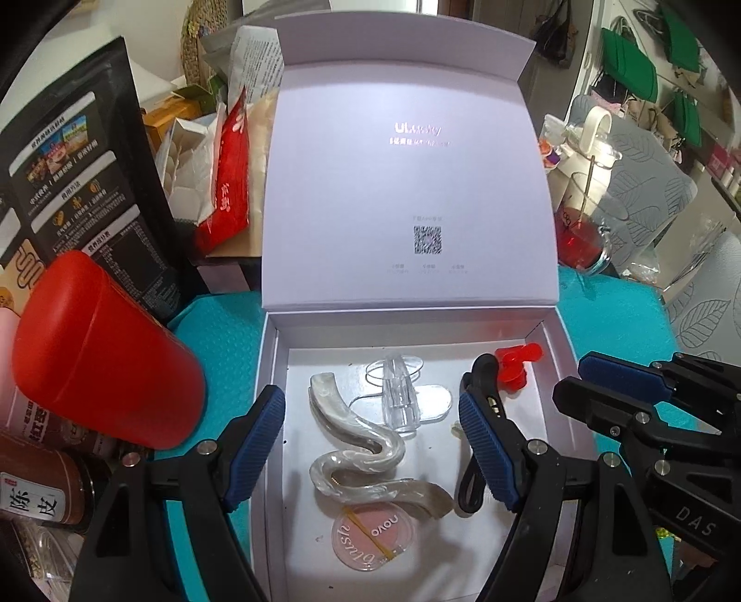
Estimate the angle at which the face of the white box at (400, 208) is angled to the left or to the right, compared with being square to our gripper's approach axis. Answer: right by 1°
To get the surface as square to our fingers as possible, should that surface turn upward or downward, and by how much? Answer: turn it down by 13°
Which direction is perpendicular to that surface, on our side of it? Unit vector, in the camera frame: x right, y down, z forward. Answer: [0.04, -0.01, -1.00]
